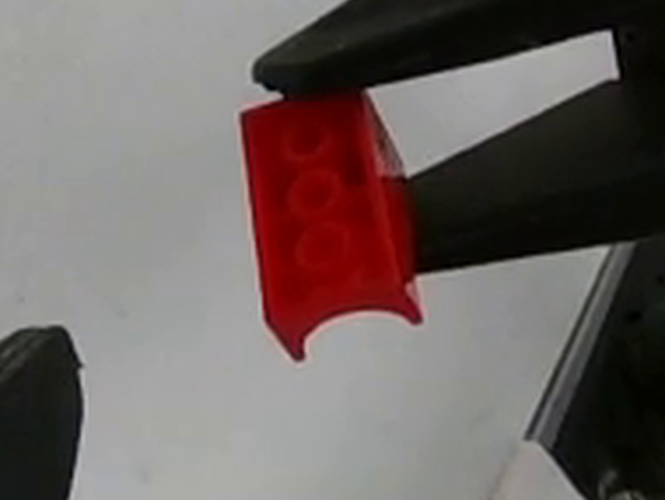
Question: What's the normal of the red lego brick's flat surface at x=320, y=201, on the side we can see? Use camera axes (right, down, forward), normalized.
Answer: [-0.08, -0.45, -0.89]

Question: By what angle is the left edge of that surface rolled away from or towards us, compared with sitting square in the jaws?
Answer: 0°

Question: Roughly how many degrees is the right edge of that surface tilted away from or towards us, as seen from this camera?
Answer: towards by 6°

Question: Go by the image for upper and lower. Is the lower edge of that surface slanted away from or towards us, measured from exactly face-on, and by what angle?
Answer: towards by 29°

